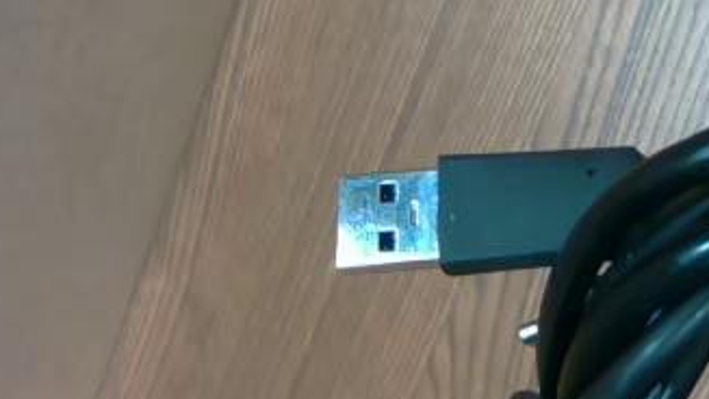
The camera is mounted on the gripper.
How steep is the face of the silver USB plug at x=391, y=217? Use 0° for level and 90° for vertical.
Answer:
20 degrees
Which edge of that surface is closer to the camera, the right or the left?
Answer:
The right edge
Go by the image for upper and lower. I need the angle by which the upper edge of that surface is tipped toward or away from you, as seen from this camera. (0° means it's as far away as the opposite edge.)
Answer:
3 degrees away from me
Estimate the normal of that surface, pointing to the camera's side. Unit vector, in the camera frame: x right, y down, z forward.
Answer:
(-0.35, -0.08, -0.93)
